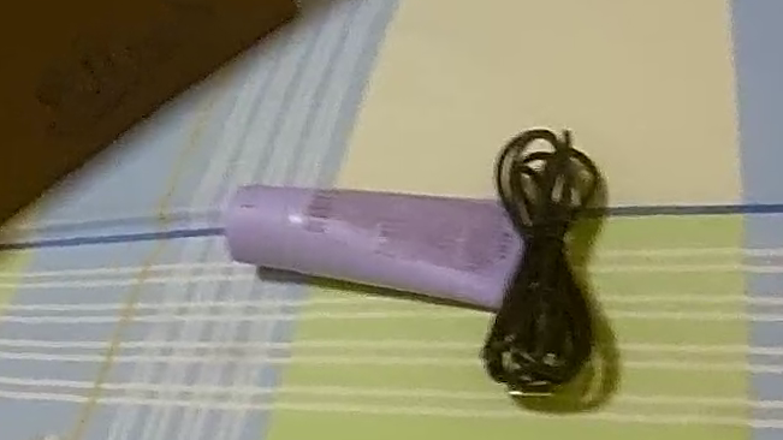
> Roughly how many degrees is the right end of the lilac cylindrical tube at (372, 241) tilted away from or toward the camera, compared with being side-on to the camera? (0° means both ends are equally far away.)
15° toward
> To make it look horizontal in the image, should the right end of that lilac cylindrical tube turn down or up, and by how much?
turn it 9° up
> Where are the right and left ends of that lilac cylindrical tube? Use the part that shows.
(519, 266) and (224, 219)
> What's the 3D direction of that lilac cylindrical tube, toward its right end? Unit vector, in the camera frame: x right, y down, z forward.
(0.96, 0.14, -0.23)
